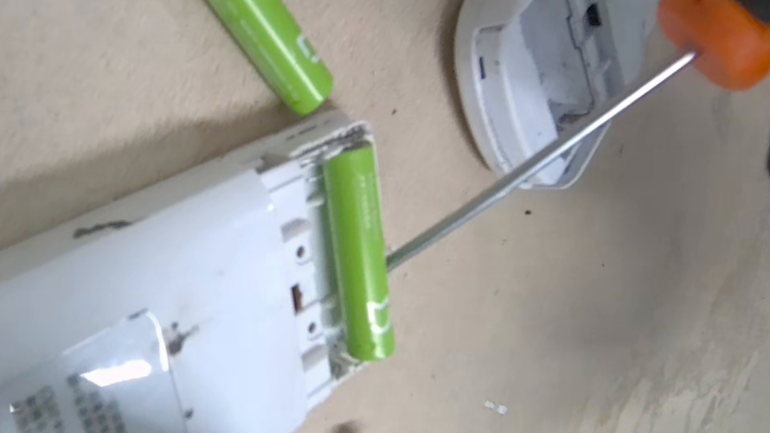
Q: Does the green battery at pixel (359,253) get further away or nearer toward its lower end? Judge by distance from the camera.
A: Further away
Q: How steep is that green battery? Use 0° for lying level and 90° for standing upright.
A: 3 degrees
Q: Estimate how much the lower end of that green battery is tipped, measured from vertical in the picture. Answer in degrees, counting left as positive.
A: -7
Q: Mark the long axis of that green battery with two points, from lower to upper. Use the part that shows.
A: (372,361) and (345,146)
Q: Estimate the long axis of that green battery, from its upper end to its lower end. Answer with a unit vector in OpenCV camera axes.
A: x=0.12, y=0.95, z=0.27
